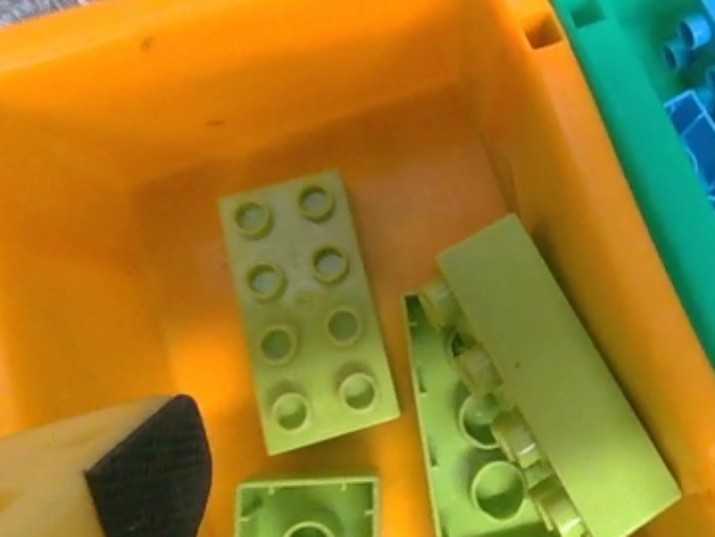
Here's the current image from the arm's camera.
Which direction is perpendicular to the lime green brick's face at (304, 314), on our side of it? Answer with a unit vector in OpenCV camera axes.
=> x=-0.10, y=-0.13, z=-0.99
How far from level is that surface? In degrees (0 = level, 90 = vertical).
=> 1°
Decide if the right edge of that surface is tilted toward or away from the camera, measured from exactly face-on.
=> toward the camera
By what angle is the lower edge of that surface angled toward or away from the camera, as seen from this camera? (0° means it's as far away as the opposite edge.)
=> 5° toward the camera
